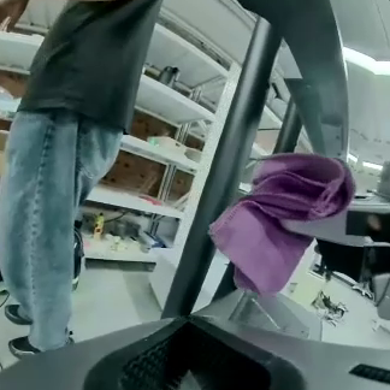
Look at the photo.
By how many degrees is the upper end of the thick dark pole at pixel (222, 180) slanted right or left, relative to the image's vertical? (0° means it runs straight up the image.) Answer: Right by 18 deg
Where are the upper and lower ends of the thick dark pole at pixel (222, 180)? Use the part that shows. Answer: (270, 20) and (171, 320)
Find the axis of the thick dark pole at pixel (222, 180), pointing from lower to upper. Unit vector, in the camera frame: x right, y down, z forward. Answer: [0.31, -0.95, -0.04]
